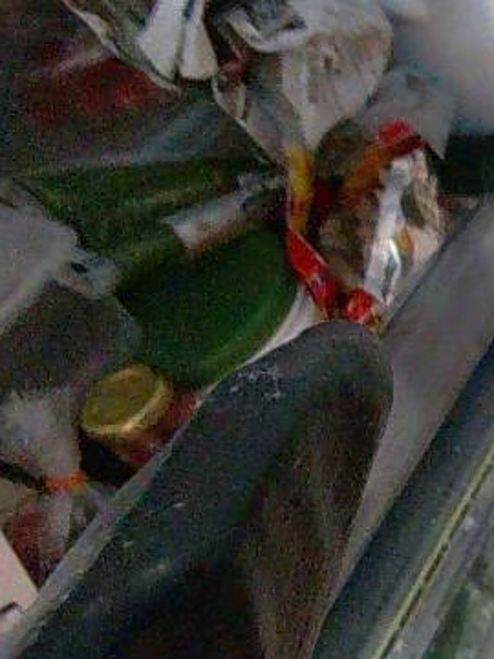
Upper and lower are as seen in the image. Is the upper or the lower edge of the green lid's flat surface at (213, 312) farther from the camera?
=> Upper
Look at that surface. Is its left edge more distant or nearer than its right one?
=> More distant
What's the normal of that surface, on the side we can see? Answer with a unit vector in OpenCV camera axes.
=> (-0.14, -0.48, -0.87)
